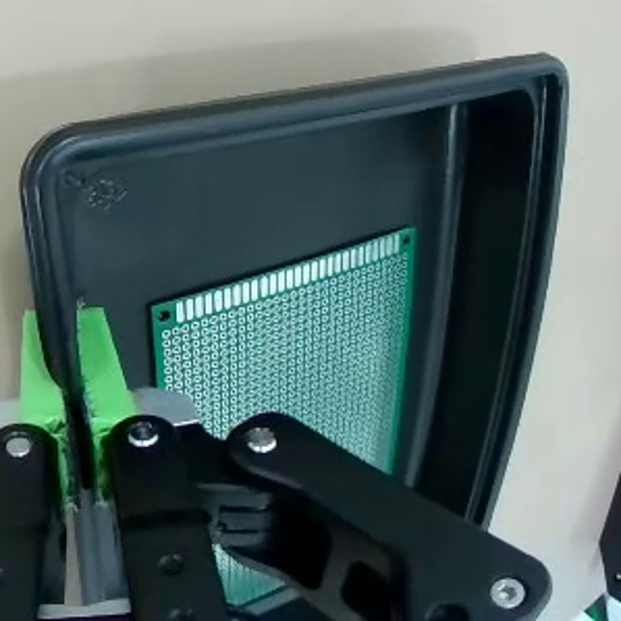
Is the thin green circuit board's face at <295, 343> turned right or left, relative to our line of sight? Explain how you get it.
Normal (right, down, forward): x=0.55, y=0.40, z=-0.73
Result: right
